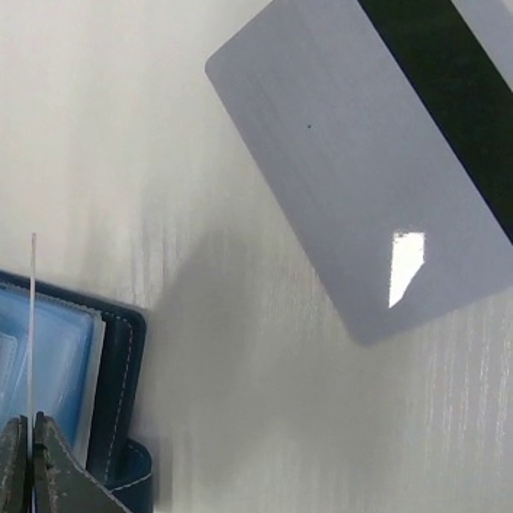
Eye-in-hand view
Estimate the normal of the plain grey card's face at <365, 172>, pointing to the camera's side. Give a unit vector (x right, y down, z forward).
[-0.37, 0.00, -0.93]

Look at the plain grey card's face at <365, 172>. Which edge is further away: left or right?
the left edge

